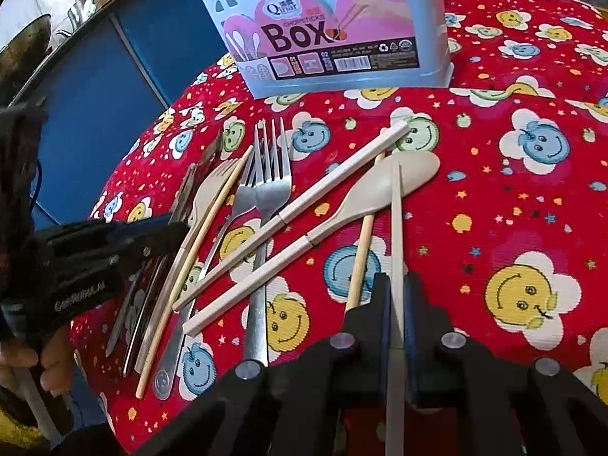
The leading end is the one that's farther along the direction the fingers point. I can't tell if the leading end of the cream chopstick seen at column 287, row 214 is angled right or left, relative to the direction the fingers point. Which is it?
right
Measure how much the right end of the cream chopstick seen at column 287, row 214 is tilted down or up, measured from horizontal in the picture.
up by 38 degrees
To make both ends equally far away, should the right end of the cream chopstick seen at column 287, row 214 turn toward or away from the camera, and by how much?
turn it away from the camera by 7 degrees
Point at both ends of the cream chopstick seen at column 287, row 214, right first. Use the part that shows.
column 408, row 125 and column 174, row 310
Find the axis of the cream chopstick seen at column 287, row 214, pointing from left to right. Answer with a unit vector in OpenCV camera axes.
(0.79, -0.61, -0.07)
